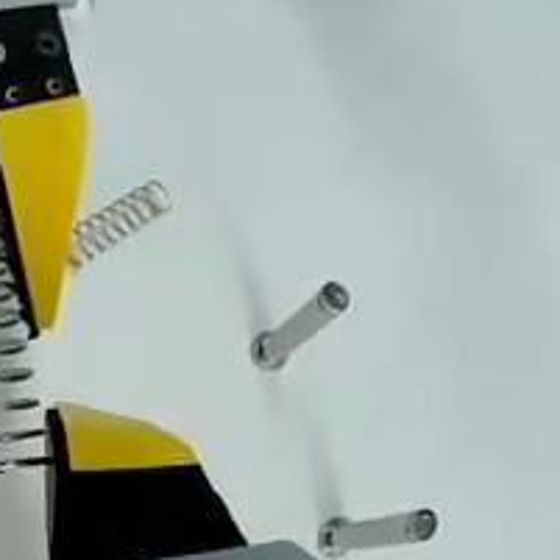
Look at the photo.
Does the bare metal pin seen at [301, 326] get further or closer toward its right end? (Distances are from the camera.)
closer
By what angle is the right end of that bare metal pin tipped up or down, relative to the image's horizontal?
up by 40 degrees
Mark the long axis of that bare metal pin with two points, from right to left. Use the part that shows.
[345, 289] and [256, 363]
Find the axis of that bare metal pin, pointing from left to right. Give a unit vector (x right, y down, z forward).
x=0.40, y=-0.42, z=-0.81
